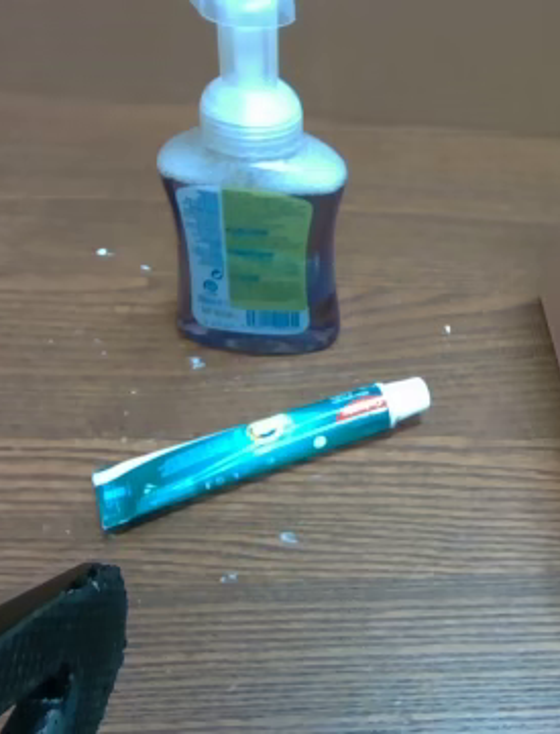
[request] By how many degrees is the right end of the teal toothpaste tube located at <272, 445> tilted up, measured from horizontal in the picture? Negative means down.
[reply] 19
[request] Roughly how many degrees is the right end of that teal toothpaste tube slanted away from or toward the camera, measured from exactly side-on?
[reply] Away by 7 degrees.
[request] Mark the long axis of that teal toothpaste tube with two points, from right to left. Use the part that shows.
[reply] <428, 392> and <95, 504>
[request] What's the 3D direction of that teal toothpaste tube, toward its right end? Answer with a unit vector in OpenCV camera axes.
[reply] (0.94, -0.28, 0.16)
